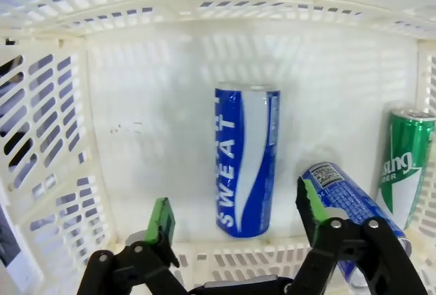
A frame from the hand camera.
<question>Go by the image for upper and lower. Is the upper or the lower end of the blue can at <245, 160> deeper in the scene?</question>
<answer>the lower end</answer>
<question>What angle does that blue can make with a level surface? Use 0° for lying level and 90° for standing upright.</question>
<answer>2°</answer>
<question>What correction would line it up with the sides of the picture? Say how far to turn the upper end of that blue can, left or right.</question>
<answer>turn it left by 3°</answer>
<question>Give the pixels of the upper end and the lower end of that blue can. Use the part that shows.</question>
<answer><247, 83> and <241, 238></answer>
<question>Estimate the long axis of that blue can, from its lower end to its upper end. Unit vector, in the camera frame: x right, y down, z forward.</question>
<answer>x=0.00, y=-0.93, z=-0.36</answer>
